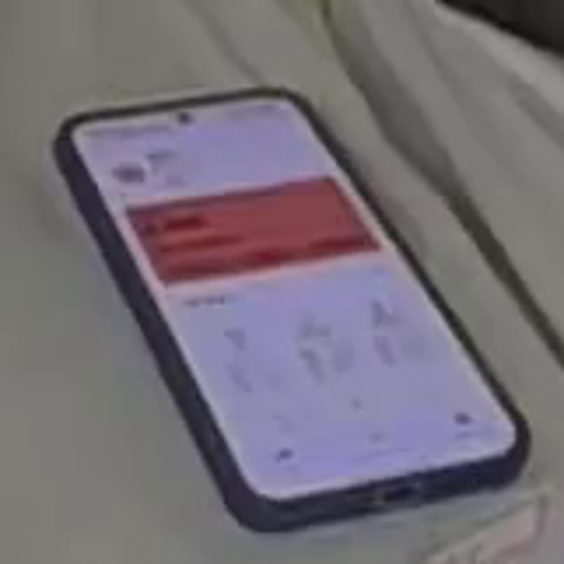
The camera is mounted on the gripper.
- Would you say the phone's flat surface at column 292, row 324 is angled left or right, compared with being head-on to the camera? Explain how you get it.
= Normal (right, down, forward): x=0.14, y=-0.78, z=-0.61
Result: right
